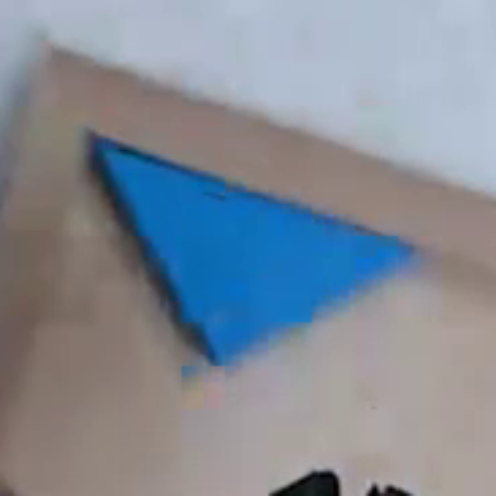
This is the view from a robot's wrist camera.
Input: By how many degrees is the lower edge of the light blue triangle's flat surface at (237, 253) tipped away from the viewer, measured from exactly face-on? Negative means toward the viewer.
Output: -2
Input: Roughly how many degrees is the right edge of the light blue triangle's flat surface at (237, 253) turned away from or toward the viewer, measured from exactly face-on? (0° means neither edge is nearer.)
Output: toward by 3 deg
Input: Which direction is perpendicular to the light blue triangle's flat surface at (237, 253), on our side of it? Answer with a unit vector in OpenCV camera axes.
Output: (-0.04, -0.04, -1.00)
